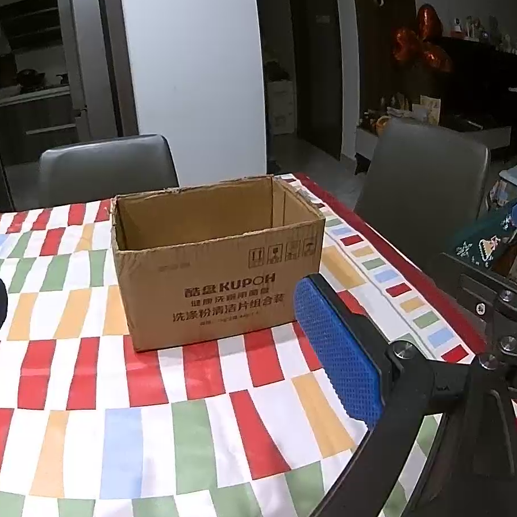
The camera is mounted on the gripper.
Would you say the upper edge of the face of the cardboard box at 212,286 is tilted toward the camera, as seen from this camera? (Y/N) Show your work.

Normal (right, down, forward): [0.33, 0.55, -0.76]
Result: Y

